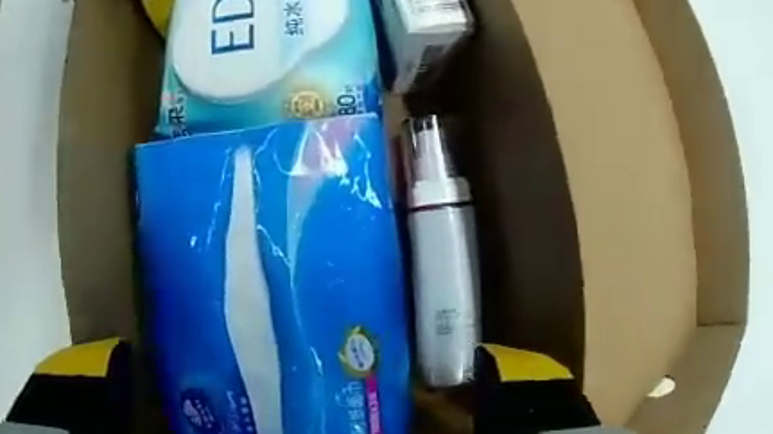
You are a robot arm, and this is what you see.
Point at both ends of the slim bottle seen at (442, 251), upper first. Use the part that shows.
(422, 117) and (450, 386)

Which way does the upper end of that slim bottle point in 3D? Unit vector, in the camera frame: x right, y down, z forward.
x=-0.12, y=-0.99, z=0.12

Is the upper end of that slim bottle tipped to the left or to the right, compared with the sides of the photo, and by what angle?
6° to the left

